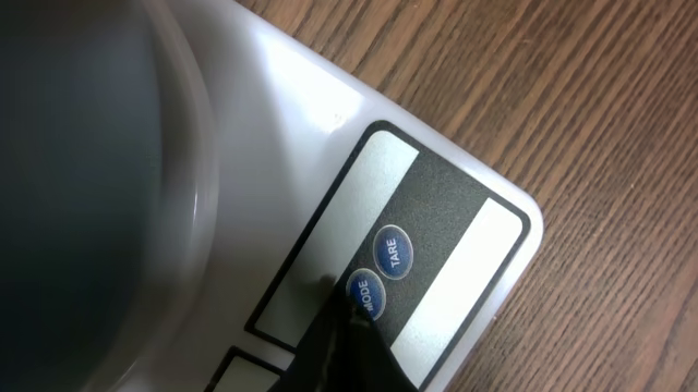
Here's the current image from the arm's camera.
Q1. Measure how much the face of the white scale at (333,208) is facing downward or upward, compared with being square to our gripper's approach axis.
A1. Upward by 20 degrees

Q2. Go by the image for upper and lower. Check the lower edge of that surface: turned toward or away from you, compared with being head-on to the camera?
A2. Away from me

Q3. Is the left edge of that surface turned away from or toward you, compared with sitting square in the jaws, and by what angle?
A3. Toward me by 5 degrees

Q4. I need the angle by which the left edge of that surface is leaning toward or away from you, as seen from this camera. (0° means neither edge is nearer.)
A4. Toward me by 2 degrees

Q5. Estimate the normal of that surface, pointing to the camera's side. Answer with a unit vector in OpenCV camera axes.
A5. [0.09, 0.11, -0.99]

